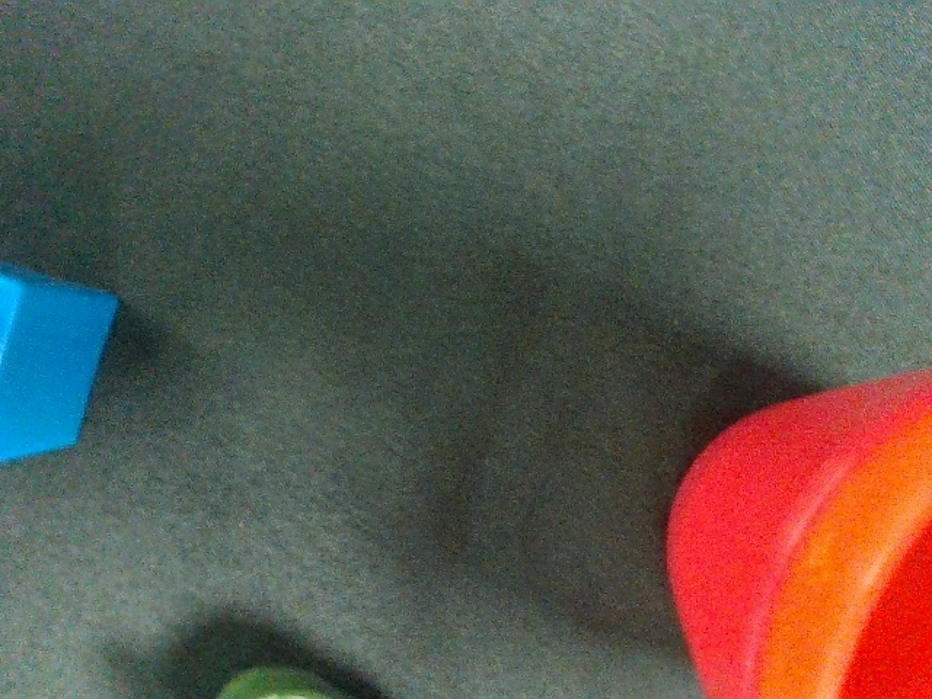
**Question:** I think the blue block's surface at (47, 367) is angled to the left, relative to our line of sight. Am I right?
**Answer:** Nope.

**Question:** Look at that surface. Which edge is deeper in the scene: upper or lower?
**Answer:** Lower.

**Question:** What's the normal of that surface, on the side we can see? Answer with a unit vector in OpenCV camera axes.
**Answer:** x=0.96, y=0.27, z=-0.03

